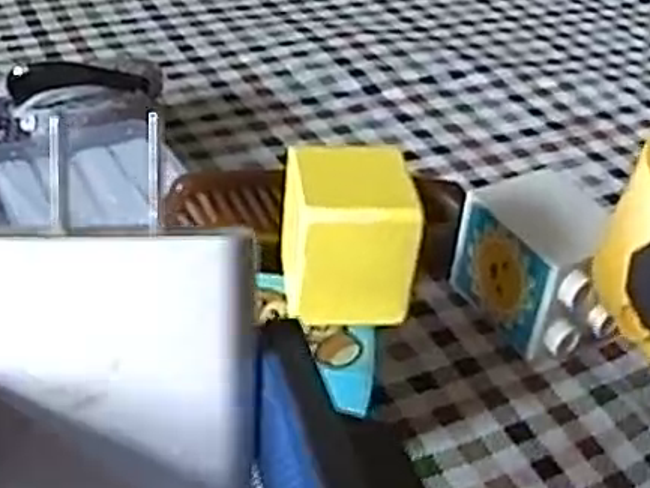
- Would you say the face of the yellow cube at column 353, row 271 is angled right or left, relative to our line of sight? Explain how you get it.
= Normal (right, down, forward): (0.12, 0.54, -0.84)
Result: right
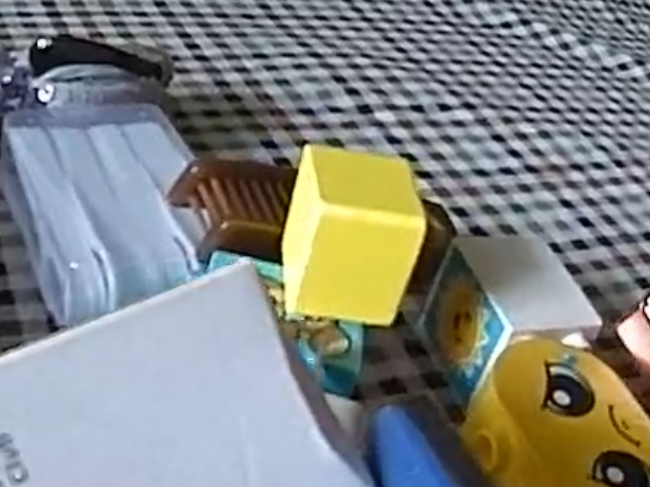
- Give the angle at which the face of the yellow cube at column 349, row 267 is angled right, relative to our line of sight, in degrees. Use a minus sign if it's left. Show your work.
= Normal (right, down, forward): (0.08, 0.55, -0.83)
Result: 7
